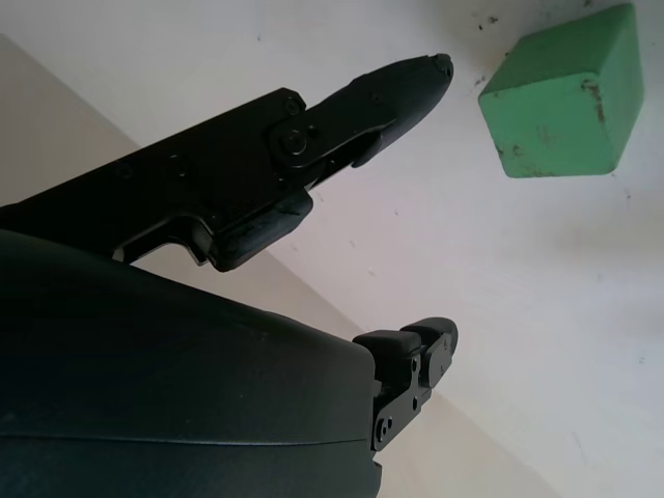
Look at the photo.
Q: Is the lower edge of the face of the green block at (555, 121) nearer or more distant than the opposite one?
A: more distant
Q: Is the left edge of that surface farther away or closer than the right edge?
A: farther away
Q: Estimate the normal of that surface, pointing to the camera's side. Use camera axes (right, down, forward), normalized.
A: [-0.56, 0.71, -0.41]
